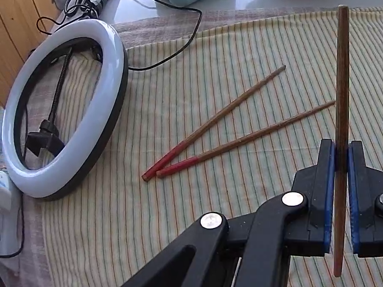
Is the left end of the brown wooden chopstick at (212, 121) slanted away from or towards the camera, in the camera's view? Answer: Towards the camera
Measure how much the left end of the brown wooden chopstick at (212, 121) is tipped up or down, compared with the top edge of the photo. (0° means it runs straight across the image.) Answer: Down by 39 degrees
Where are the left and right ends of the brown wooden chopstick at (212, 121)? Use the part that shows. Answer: (143, 179) and (285, 65)
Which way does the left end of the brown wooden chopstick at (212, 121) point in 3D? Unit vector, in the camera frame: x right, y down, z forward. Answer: x=-0.77, y=0.62, z=-0.14
